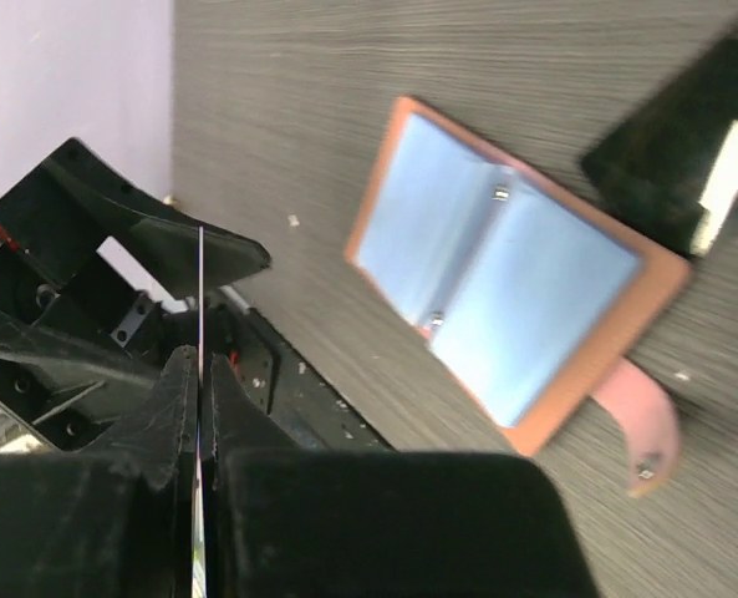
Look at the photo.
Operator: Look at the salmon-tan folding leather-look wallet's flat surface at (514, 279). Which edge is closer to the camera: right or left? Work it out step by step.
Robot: Normal (right, down, forward): [-0.79, 0.12, -0.59]
Result: The right edge
